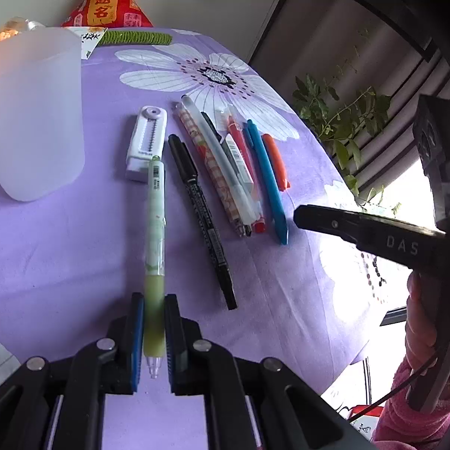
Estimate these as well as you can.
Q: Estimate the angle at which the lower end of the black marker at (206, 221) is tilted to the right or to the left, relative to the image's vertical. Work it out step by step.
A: Ends: lower (233, 309); upper (172, 135)
Result: 19 degrees to the right
